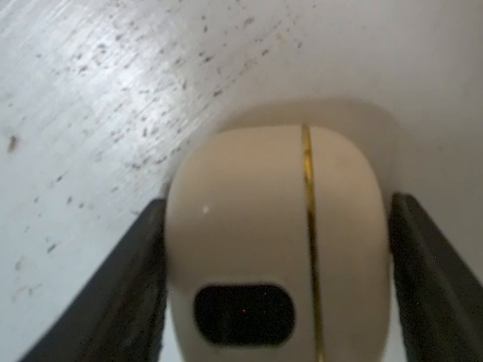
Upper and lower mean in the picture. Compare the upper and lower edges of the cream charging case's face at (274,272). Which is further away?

Lower

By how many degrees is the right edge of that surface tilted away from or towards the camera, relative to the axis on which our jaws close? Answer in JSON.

{"direction": "away", "degrees": 1}

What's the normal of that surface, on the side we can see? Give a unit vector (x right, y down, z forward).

x=-0.06, y=0.42, z=-0.91

